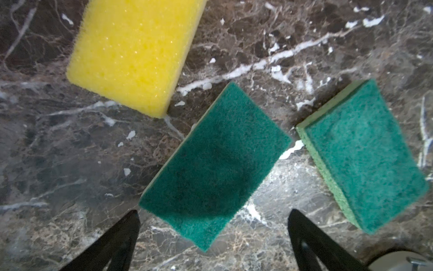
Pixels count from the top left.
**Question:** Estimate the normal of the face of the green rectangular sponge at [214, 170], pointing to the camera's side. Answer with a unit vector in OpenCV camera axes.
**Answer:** (0.14, 0.12, -0.98)

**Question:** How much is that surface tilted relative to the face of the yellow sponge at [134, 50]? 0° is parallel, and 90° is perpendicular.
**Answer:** 1 degree

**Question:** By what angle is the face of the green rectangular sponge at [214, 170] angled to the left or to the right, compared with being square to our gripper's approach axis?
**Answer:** right by 6 degrees

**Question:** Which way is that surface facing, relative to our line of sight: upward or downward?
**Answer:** down

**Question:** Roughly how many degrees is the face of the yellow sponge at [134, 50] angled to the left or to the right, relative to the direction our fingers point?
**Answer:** right by 7 degrees

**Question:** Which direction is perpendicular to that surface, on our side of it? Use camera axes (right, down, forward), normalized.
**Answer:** (0.15, 0.14, -0.98)

